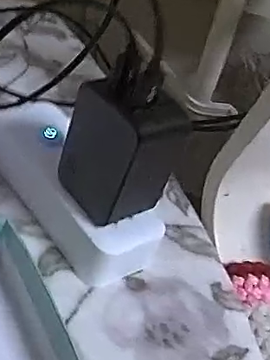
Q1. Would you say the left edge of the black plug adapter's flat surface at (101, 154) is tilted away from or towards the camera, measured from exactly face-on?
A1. Away.

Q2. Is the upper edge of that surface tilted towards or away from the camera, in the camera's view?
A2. Towards.

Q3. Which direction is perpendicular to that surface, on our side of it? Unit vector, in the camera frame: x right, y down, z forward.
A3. x=-0.69, y=0.28, z=-0.67

